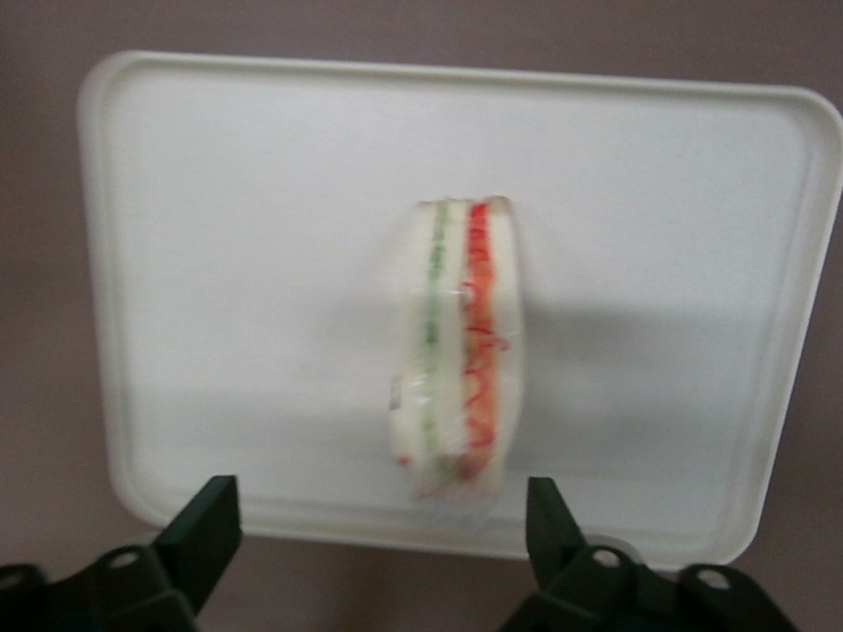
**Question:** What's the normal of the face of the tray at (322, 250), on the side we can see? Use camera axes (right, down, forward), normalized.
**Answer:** [-0.07, 0.22, -0.97]

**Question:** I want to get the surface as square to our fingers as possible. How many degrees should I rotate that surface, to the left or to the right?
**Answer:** Turn it to the right by 4 degrees

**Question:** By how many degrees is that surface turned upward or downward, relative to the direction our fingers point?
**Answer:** Downward by 4 degrees

